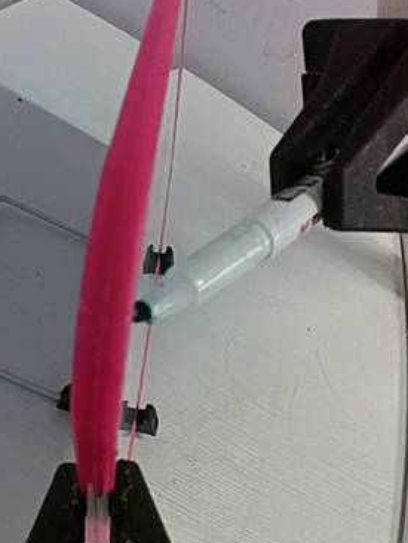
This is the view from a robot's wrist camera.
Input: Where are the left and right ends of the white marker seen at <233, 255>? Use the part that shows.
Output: <135, 319> and <329, 188>
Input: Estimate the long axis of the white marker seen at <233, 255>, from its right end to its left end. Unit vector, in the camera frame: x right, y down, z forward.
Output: (-0.71, 0.47, -0.53)
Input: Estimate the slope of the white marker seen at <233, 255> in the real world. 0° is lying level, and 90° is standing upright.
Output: 16°
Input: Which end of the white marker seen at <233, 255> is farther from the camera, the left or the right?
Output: right
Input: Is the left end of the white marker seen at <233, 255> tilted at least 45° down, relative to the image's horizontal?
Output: nope
